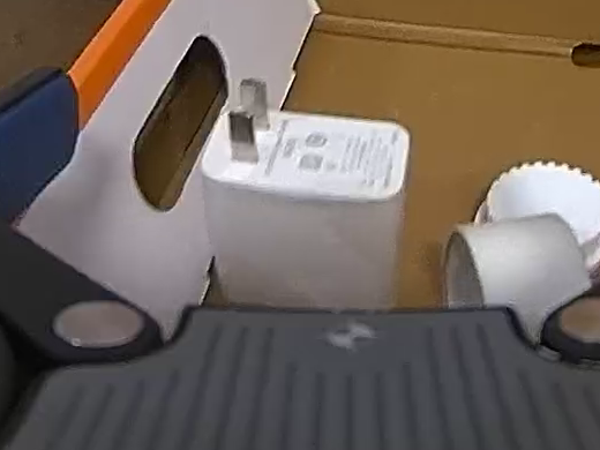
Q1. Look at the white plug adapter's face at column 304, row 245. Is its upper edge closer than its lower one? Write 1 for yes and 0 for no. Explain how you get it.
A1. Normal (right, down, forward): [-0.18, 0.73, -0.66]
Result: 1

